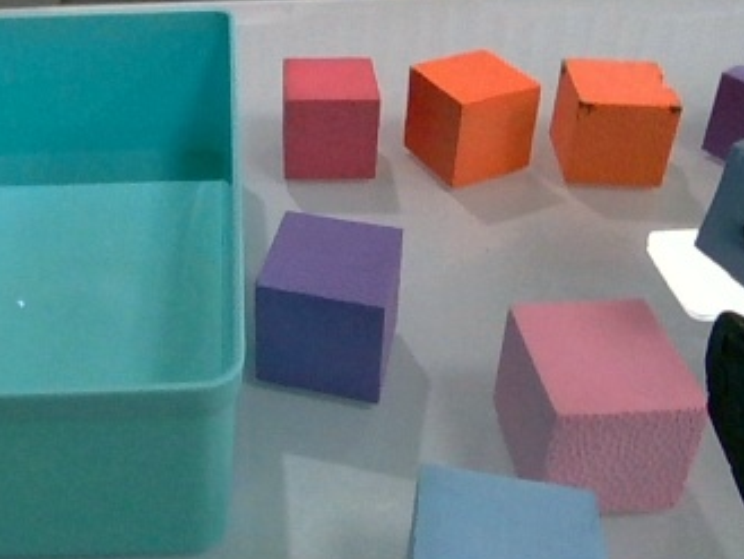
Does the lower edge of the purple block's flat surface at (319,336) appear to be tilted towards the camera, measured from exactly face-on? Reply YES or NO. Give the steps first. Normal (right, down, forward): (-0.15, 0.66, -0.73)
Result: NO
